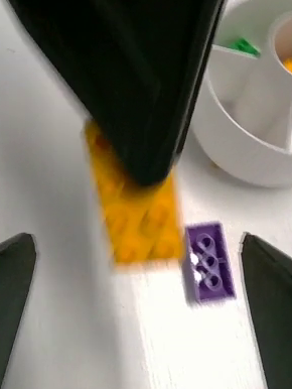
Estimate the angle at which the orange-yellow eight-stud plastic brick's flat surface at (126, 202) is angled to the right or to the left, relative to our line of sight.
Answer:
0 degrees.
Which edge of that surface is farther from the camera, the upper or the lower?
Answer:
Lower.
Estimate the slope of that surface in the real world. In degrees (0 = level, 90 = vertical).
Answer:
30 degrees.
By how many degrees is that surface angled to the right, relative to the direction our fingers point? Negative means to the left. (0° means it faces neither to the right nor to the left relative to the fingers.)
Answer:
5
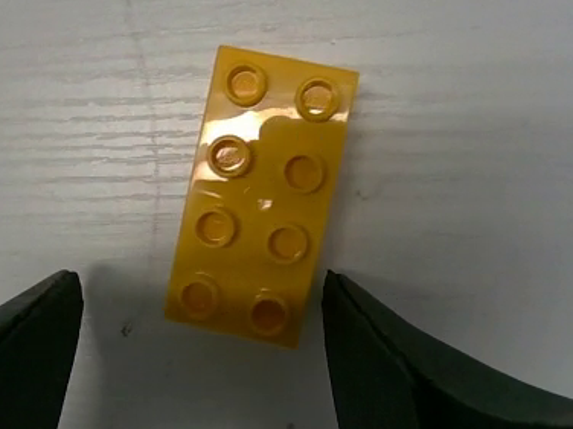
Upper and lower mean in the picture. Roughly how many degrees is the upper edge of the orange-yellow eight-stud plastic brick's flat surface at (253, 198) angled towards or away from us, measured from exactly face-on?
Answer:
Towards by 4 degrees.
